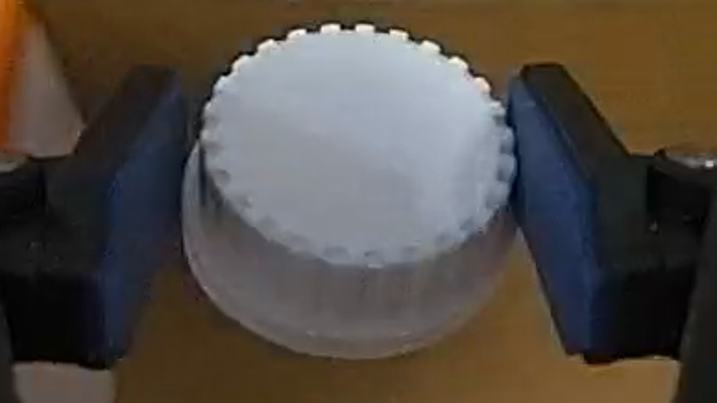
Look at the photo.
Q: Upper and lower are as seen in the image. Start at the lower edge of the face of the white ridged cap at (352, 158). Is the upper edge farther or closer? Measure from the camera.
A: farther
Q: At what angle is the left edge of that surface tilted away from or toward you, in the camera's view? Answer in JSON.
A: {"direction": "toward", "degrees": 1}
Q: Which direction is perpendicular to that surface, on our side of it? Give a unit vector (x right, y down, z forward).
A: (0.02, -0.62, -0.79)
